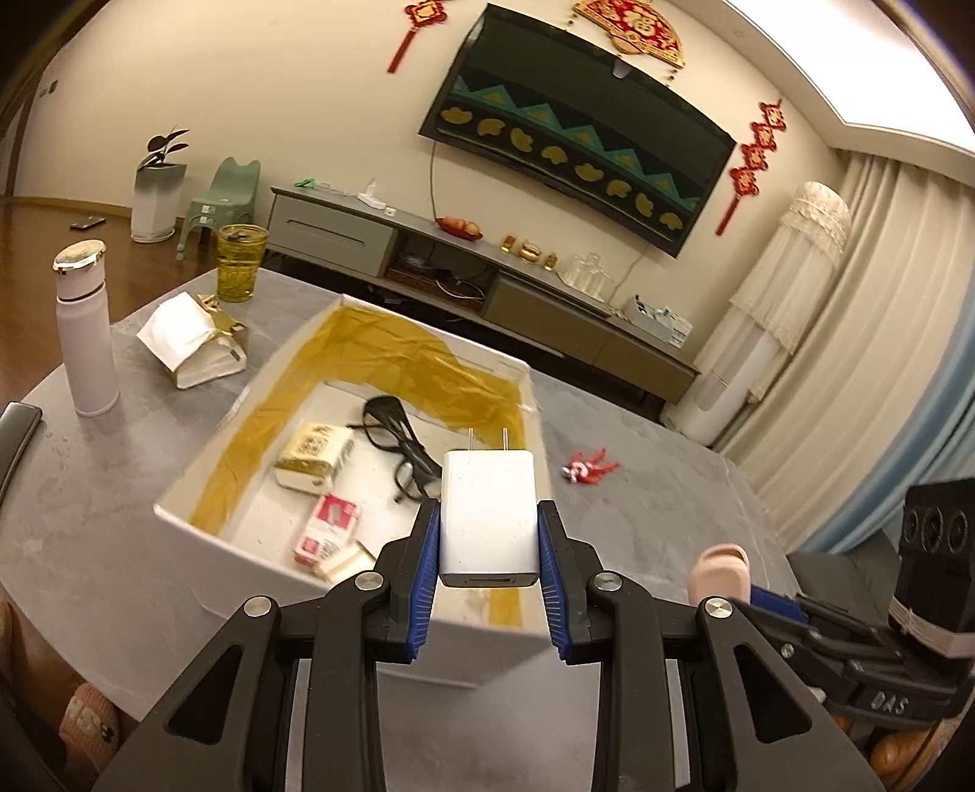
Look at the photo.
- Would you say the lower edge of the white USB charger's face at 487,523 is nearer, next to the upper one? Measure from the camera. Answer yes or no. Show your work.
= Normal (right, down, forward): x=0.05, y=-0.63, z=-0.78
Result: yes
